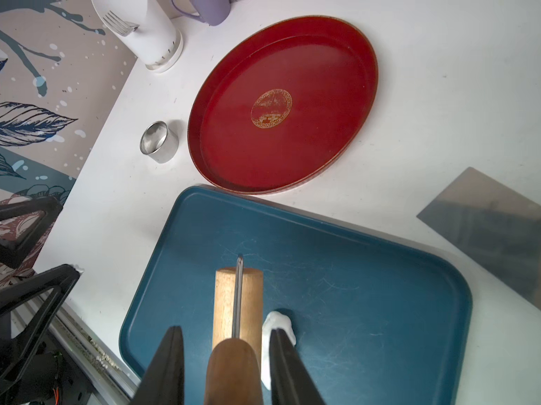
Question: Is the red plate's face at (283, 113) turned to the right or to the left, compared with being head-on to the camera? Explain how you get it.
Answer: Normal (right, down, forward): [-0.33, -0.35, -0.88]
Result: left

